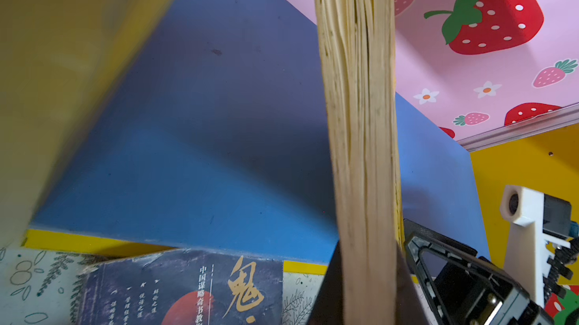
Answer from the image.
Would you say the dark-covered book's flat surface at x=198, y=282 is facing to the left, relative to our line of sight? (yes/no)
no
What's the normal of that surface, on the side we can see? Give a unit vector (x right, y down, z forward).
x=0.47, y=-0.06, z=-0.88
